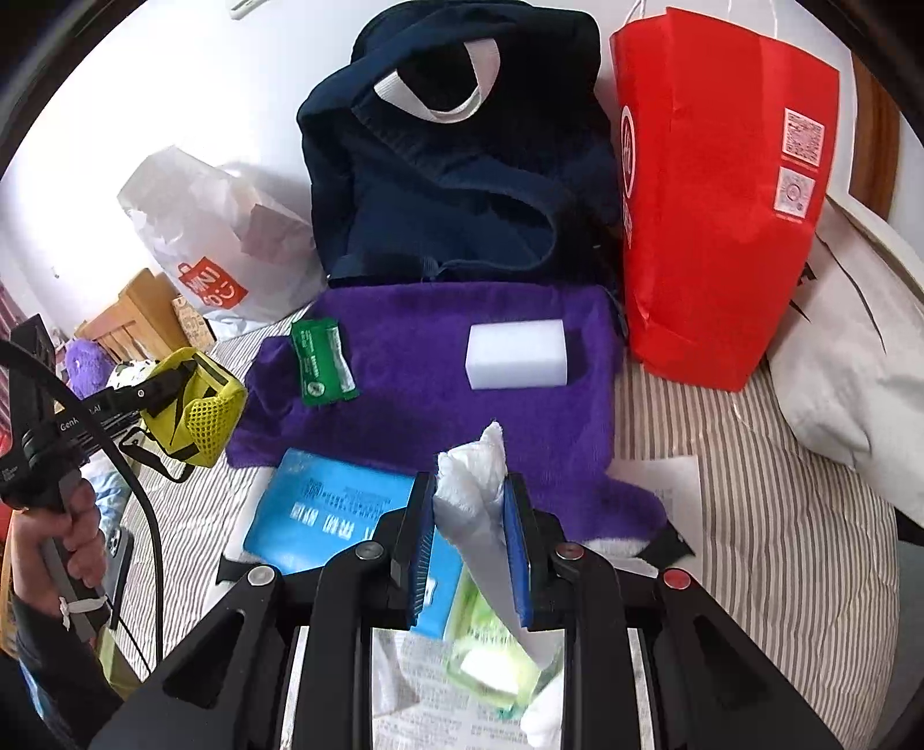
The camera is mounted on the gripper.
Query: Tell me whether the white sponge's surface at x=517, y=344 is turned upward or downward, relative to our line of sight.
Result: upward
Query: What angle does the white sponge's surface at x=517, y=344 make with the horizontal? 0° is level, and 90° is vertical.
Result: 2°
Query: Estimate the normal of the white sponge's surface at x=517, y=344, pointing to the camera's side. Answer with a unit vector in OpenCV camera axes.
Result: [-0.22, -0.62, -0.76]
